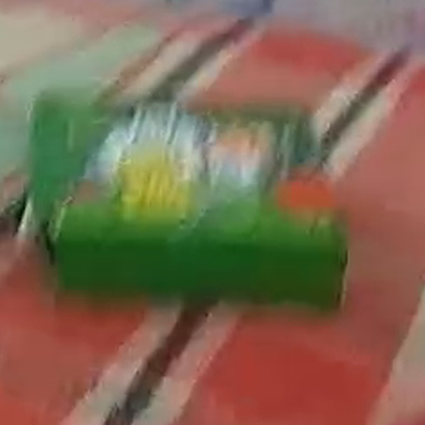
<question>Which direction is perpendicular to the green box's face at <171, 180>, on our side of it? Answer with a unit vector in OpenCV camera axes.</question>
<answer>x=0.10, y=-0.84, z=-0.53</answer>
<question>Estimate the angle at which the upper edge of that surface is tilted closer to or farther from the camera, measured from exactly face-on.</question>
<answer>59° farther from the camera</answer>
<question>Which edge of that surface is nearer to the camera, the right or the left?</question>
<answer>the left edge</answer>
